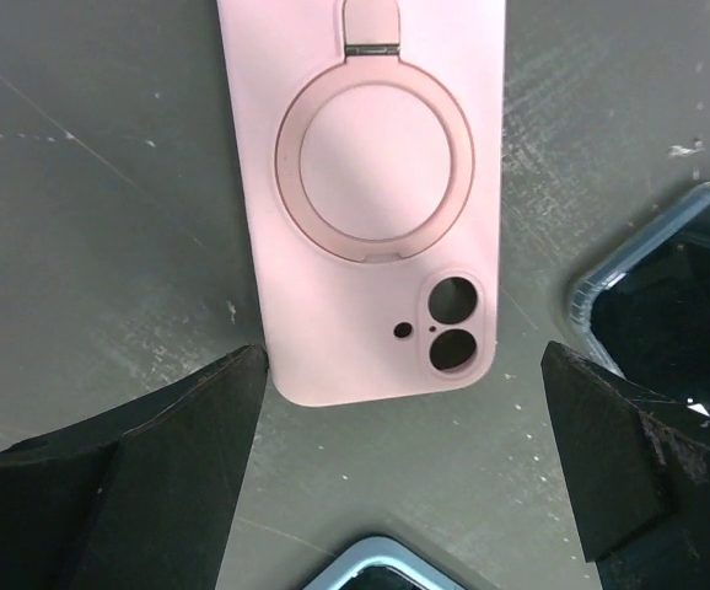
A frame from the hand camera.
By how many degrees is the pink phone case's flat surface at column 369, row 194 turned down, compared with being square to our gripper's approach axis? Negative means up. -30
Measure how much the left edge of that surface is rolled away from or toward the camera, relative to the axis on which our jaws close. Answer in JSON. {"direction": "toward", "degrees": 11}
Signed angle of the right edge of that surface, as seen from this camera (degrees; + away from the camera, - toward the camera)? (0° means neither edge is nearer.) 7
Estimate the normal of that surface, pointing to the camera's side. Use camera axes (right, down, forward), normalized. x=0.09, y=0.32, z=-0.94
